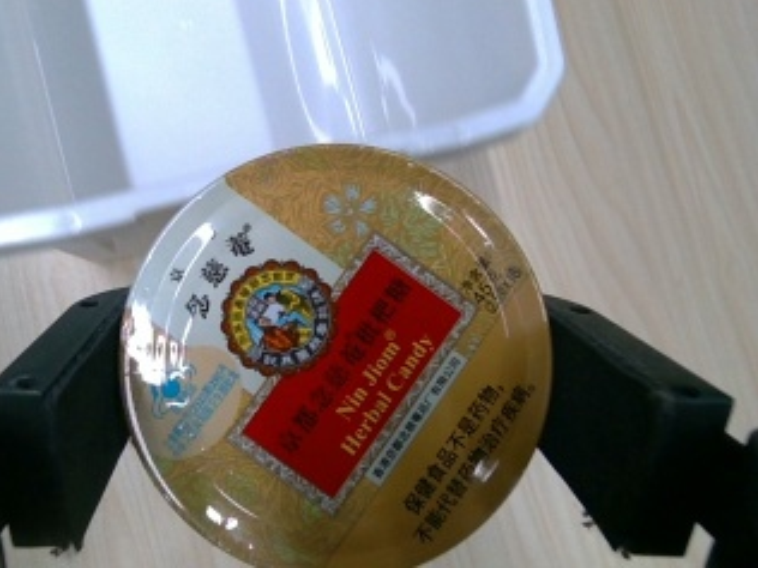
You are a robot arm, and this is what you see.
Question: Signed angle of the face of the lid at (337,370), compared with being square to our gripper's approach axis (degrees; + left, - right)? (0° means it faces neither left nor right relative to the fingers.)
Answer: -2

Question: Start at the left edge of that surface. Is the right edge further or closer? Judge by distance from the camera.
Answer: further

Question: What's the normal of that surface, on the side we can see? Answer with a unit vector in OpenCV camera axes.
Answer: x=0.23, y=-0.04, z=-0.97

